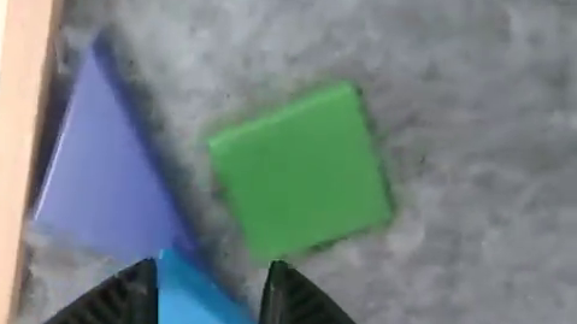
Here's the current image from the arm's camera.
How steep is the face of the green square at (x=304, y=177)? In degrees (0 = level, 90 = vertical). 1°
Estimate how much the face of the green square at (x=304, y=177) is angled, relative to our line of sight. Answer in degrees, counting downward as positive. 23
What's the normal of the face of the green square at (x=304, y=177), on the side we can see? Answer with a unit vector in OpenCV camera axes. (0.15, 0.36, -0.92)
